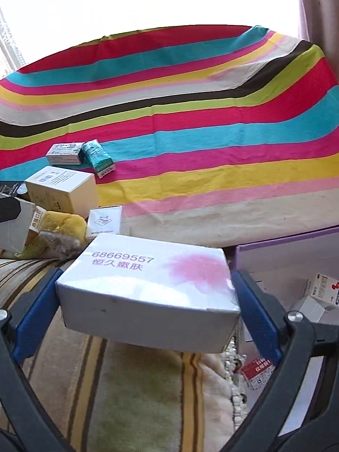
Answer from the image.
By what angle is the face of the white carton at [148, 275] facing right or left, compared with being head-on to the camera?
Right by 7 degrees.
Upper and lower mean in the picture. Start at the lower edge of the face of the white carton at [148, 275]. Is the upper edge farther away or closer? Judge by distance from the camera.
Farther away.
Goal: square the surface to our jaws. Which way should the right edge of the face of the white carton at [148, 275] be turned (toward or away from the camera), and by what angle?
Turn it toward the camera by 4 degrees.
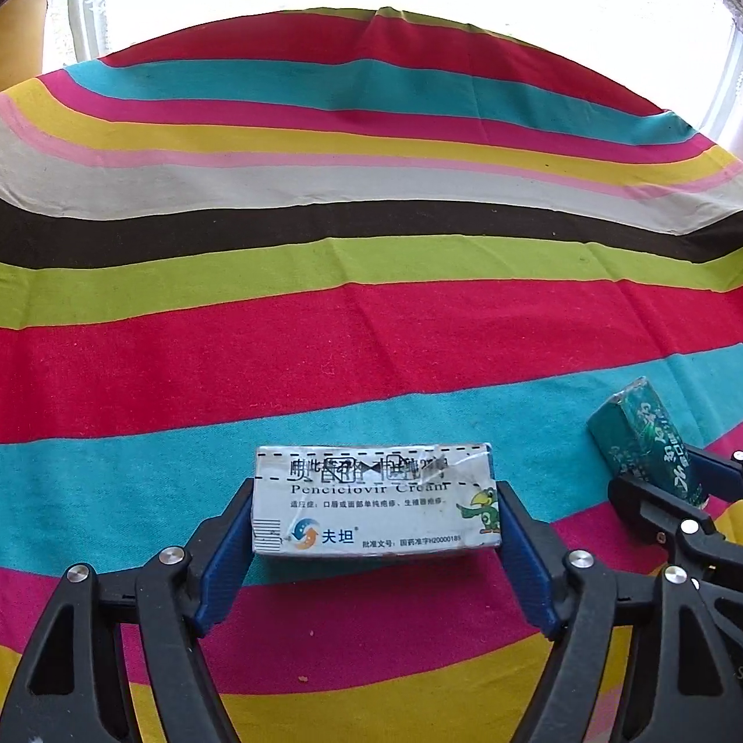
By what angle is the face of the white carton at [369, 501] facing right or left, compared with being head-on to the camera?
Right by 3 degrees.
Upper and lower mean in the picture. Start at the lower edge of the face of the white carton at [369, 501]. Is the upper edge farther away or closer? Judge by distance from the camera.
Farther away.
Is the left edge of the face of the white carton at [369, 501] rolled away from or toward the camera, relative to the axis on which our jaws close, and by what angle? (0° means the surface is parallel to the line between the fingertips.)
Toward by 3 degrees.
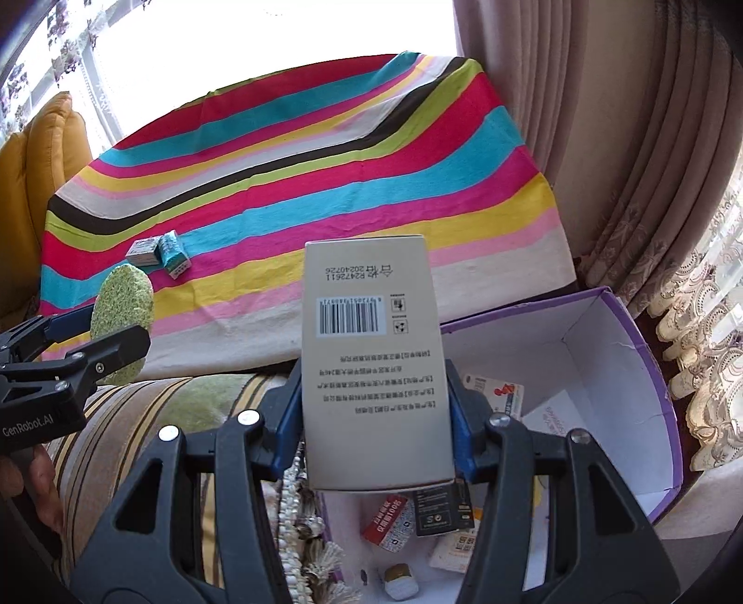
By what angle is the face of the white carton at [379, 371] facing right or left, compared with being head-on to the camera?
0 degrees.
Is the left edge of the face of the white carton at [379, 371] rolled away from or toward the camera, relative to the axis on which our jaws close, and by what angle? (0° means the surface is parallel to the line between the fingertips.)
Away by 1 degree.
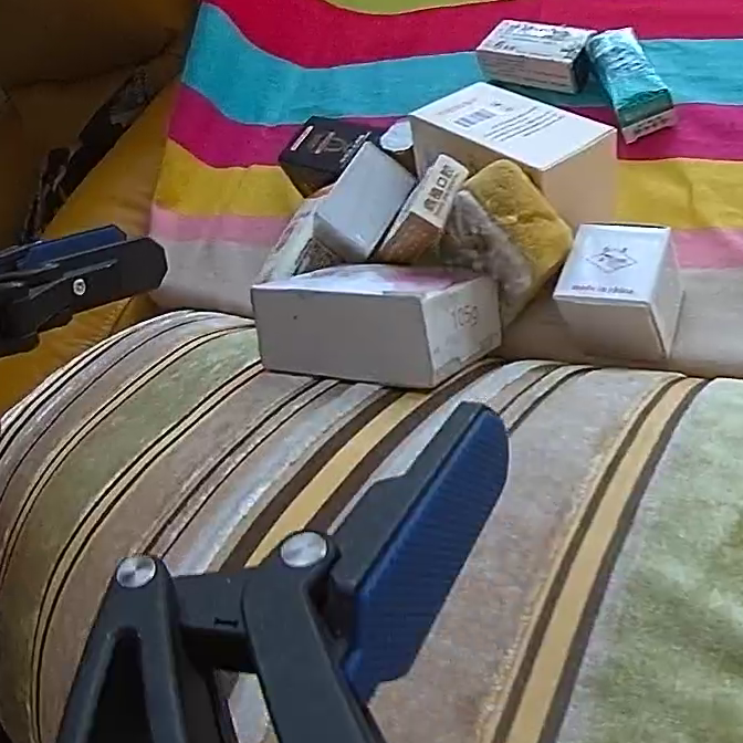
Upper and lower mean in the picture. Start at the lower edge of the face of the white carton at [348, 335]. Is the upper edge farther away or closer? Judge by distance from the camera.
Closer.
